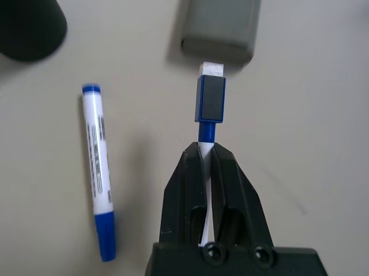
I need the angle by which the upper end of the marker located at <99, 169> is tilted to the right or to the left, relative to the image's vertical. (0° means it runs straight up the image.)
left by 5°

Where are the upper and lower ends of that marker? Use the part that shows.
<92, 83> and <108, 261>

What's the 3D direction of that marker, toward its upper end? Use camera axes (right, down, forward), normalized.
x=-0.13, y=-0.98, z=0.12

